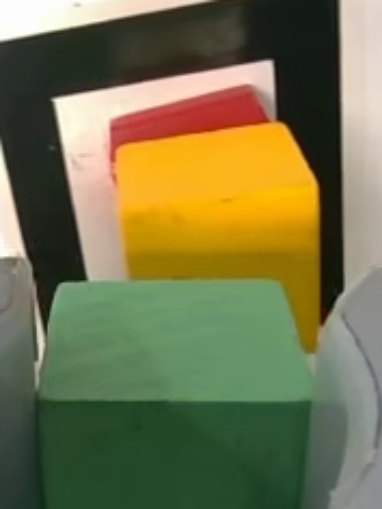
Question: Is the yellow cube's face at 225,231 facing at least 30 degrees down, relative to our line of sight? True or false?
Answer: false

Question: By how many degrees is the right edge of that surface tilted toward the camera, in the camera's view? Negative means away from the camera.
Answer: -4

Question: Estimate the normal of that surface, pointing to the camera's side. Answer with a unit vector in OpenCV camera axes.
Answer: (0.04, 0.38, -0.92)

